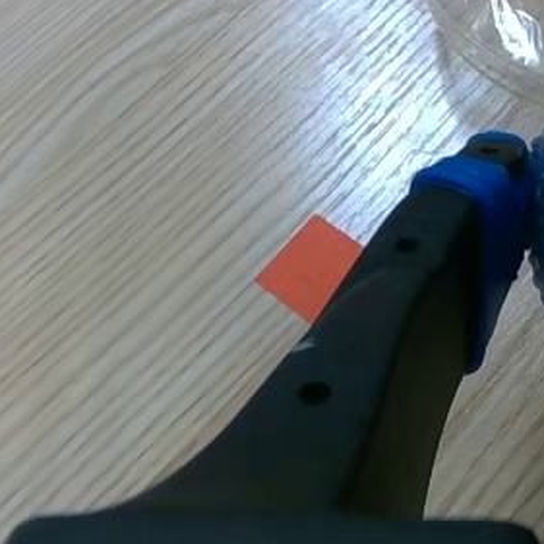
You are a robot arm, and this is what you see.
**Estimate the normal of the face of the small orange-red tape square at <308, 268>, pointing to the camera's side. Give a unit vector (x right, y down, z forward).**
(-0.30, -0.31, -0.90)

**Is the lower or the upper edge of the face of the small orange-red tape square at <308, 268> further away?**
upper

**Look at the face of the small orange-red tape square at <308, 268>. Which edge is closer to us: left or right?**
right

